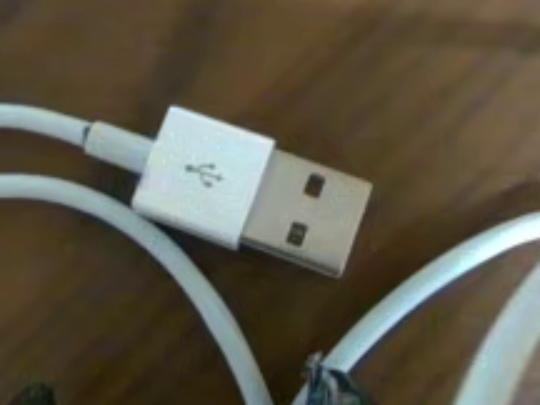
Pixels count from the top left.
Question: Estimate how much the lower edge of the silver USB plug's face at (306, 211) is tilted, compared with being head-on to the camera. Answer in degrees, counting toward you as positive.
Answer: 3

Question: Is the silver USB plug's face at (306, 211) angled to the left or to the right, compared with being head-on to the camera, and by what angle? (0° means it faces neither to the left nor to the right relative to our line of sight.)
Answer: Right by 4 degrees.

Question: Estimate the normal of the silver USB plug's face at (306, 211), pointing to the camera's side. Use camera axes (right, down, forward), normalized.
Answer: (0.02, -0.06, -1.00)

